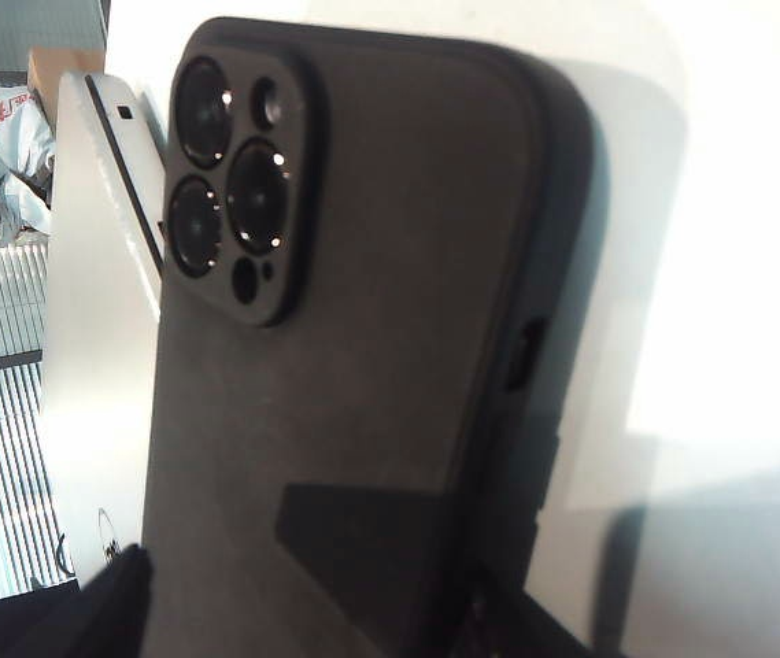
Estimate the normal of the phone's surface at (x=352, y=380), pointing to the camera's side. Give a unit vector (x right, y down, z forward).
(-0.70, 0.14, -0.71)
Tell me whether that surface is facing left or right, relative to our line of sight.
Left.
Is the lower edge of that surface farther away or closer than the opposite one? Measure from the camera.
Farther away.
